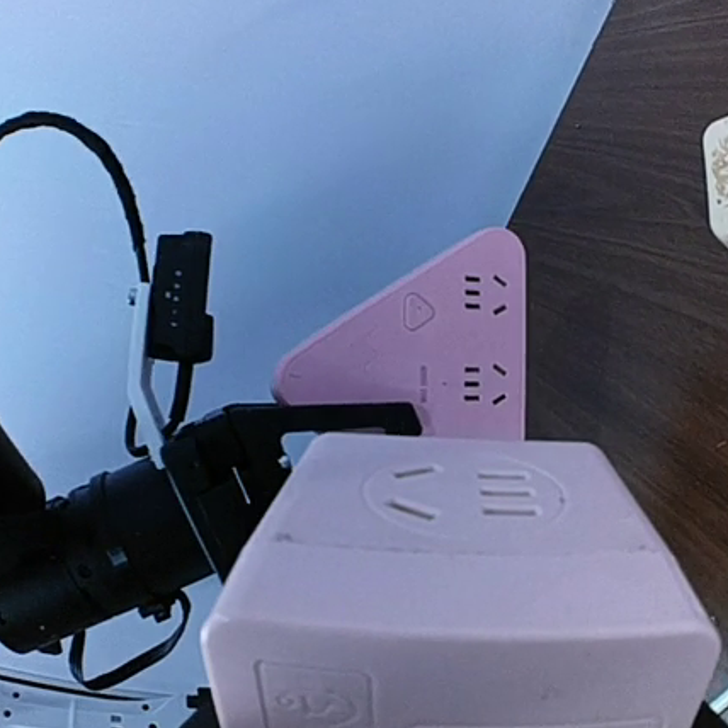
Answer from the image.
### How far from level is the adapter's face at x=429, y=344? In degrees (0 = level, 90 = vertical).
81 degrees

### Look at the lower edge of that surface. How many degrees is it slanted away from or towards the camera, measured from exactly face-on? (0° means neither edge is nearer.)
3 degrees towards

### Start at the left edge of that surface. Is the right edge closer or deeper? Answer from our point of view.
deeper

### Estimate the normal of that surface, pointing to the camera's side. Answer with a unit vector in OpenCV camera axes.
x=0.28, y=-0.02, z=-0.96

